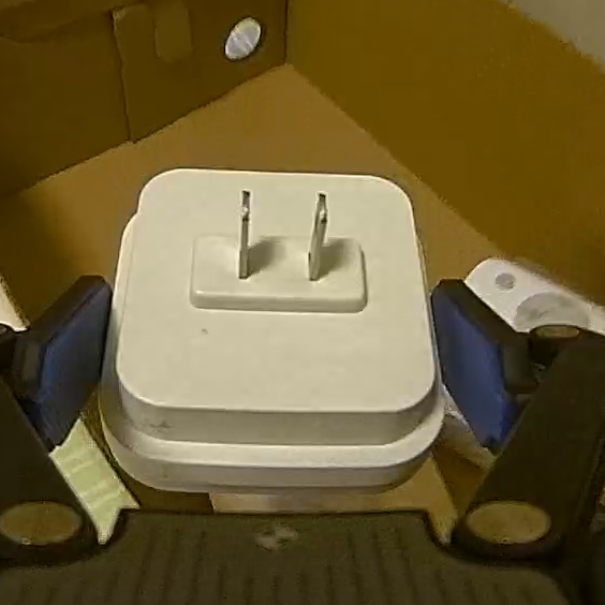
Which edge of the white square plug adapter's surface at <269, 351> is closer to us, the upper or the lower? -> lower
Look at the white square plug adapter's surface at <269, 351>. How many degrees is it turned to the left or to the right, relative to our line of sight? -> right by 2 degrees
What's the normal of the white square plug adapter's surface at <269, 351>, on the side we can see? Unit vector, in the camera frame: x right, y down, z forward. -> (0.06, -0.61, -0.79)
